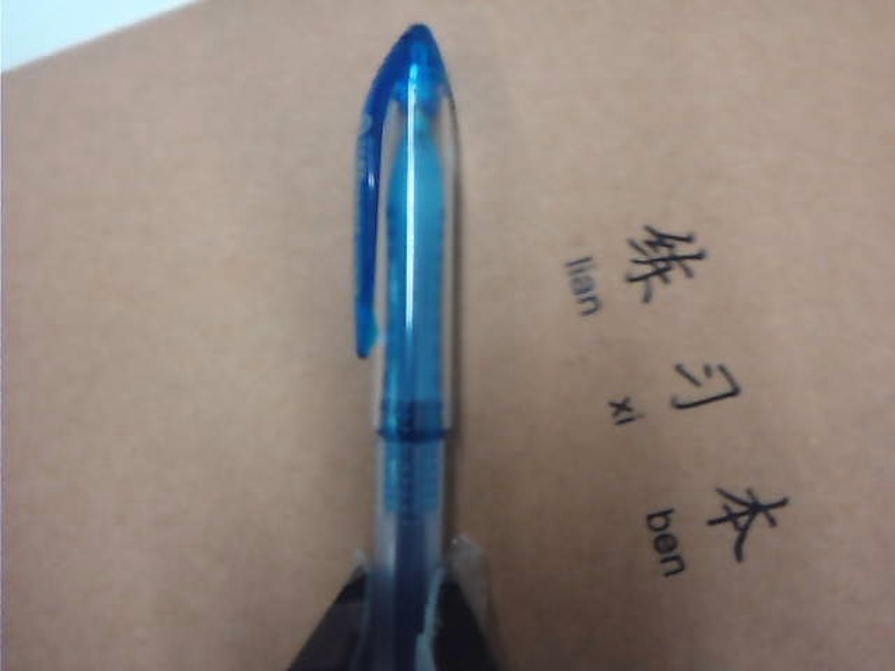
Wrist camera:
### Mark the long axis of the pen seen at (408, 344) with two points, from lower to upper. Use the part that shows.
(410, 670) and (405, 25)

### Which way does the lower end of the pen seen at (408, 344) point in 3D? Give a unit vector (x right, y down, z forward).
(0.01, 1.00, -0.09)

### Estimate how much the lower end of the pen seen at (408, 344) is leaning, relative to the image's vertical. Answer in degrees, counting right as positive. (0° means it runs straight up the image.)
0

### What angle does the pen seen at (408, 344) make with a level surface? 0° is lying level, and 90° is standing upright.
1°

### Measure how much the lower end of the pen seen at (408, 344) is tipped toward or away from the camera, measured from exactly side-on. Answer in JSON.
{"direction": "toward", "degrees": 6}

